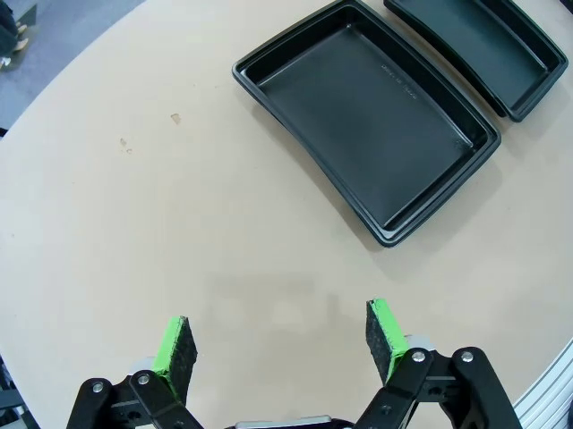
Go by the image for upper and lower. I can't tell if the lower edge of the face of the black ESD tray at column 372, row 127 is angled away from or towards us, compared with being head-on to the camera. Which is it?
Towards.
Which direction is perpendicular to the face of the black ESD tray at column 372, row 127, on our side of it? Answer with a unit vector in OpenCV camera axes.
x=-0.09, y=-0.15, z=-0.98
